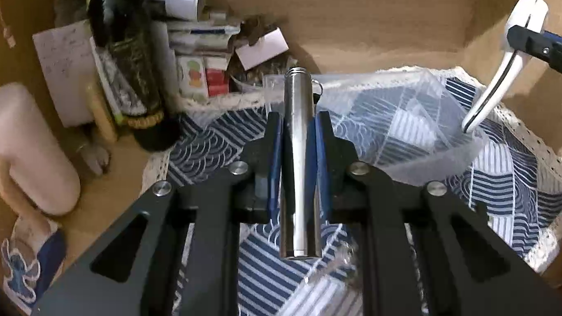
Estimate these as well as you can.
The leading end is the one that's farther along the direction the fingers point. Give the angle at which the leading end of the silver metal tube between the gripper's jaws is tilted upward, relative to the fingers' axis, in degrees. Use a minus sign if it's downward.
27
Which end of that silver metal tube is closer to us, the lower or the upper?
Lower.
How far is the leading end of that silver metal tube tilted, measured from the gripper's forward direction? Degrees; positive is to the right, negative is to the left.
0
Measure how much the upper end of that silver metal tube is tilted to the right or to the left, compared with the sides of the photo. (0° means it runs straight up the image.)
1° left.
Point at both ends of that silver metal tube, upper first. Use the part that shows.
(298, 67) and (301, 258)
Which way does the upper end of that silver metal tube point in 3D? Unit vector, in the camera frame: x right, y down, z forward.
(0.03, -0.91, 0.41)
